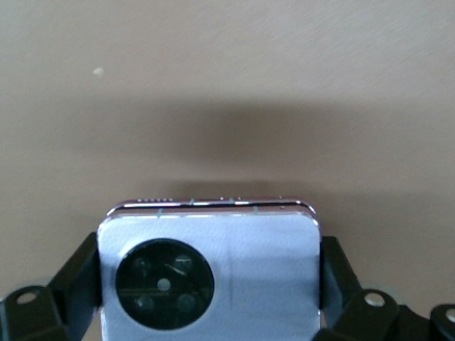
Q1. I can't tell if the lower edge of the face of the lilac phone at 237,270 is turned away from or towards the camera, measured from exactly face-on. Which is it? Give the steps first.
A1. Normal (right, down, forward): (0.02, 0.24, -0.97)
Result: Away.

